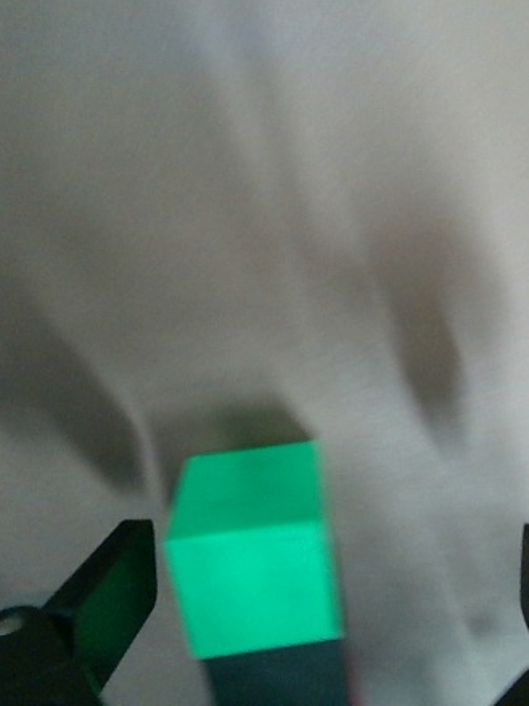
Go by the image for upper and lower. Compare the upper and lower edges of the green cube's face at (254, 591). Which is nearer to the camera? The upper edge
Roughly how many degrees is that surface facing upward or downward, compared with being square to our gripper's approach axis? 10° downward
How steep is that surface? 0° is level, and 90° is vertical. 3°
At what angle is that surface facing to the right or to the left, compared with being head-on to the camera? 4° to the left
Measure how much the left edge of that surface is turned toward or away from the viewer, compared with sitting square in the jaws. 7° toward the viewer
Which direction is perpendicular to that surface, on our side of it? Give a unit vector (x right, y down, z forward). (-0.06, 0.29, -0.96)
